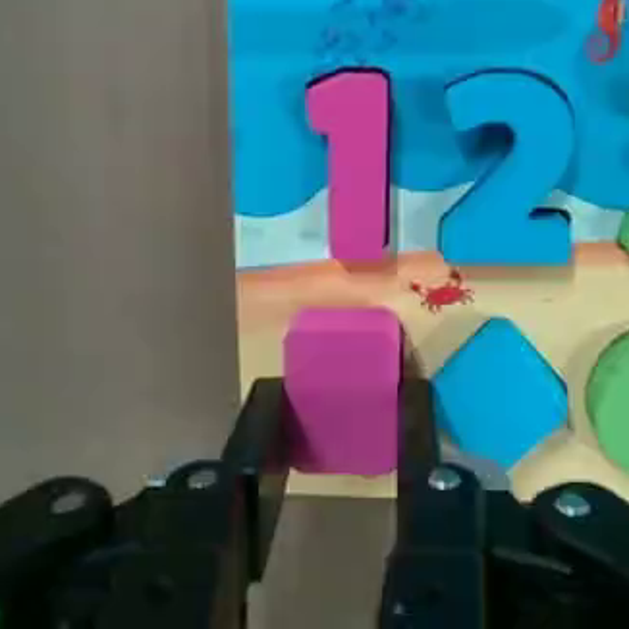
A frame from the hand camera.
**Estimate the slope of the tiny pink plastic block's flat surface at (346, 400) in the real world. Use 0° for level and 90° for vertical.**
4°

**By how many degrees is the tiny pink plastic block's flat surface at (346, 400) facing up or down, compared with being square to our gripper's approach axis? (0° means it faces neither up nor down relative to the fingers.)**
2° down

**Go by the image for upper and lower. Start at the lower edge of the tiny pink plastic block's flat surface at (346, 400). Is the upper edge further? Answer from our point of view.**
No

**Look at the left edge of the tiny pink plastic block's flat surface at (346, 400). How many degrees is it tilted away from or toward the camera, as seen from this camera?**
4° away

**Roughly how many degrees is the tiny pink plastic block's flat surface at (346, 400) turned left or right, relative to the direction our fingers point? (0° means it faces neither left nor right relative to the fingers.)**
0°

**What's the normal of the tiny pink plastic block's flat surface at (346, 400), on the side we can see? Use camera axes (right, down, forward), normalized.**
(-0.11, 0.33, -0.94)

